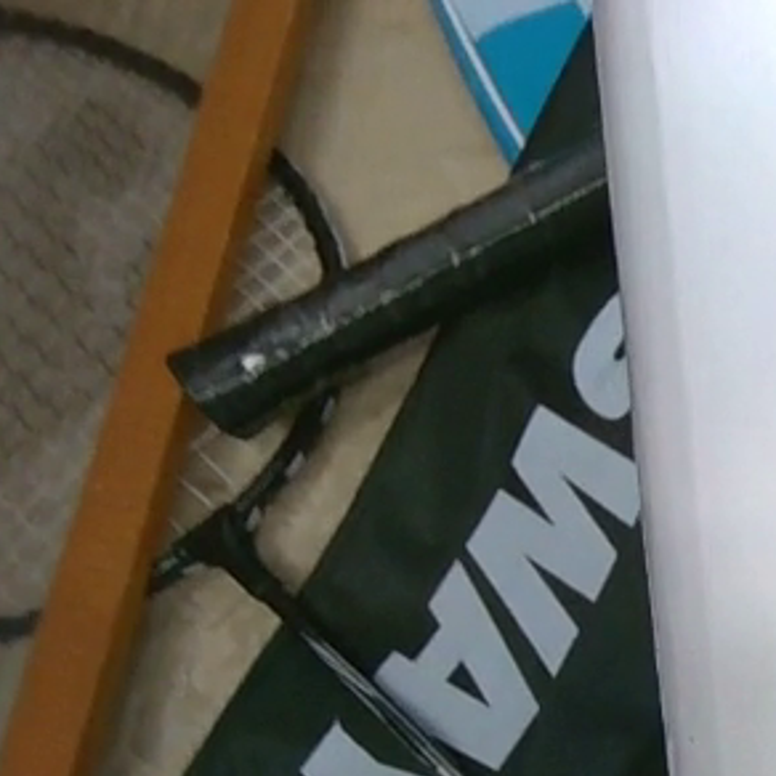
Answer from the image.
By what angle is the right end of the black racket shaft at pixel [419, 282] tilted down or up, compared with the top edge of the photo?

Up by 29°

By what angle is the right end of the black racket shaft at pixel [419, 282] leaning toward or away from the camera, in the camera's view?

Toward by 5°

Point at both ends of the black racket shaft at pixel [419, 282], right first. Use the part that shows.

[621, 172] and [195, 404]

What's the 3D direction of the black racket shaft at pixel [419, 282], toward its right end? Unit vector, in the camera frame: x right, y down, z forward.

[0.82, -0.55, -0.15]

